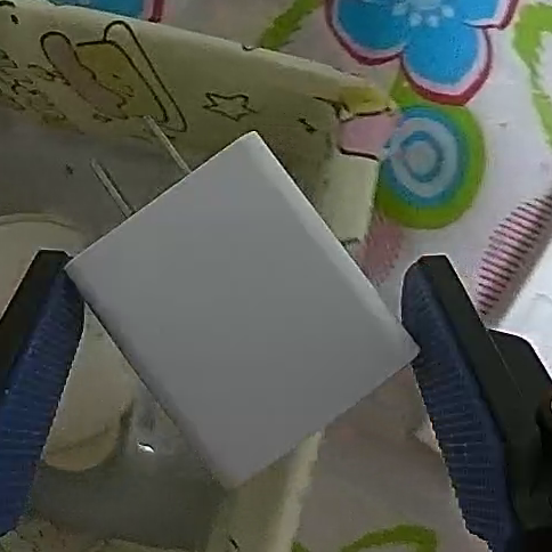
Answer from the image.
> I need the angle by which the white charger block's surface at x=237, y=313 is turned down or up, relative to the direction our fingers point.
up by 31 degrees
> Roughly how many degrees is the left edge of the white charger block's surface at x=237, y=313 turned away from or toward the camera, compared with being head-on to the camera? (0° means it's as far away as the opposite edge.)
away by 5 degrees
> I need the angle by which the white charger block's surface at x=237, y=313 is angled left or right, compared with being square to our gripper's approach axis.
left by 6 degrees
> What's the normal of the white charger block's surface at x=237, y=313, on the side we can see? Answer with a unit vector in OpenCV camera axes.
[-0.04, -0.01, -1.00]
